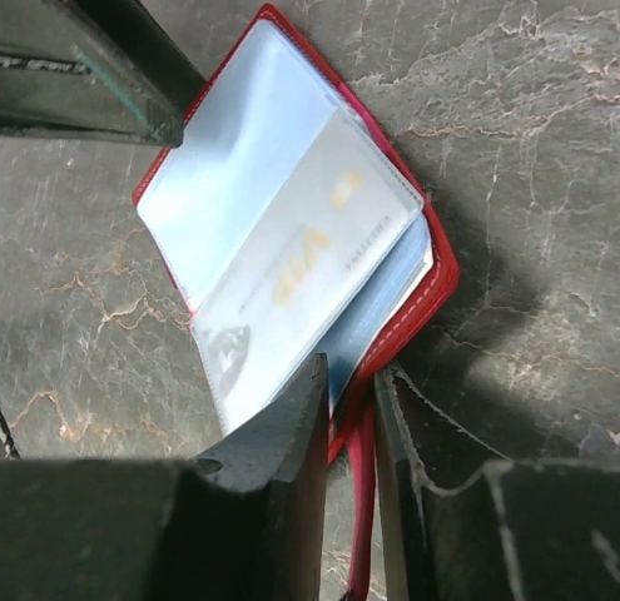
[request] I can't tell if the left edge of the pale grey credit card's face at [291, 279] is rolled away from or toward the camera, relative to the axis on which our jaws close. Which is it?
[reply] Away
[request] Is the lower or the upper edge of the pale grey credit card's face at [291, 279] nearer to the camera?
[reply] Lower
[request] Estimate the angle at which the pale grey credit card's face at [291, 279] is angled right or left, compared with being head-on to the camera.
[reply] 51 deg left
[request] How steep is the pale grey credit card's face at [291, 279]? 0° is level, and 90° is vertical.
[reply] 5 deg
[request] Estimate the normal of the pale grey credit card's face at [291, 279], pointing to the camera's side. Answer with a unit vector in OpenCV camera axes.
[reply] [-0.73, -0.22, -0.65]
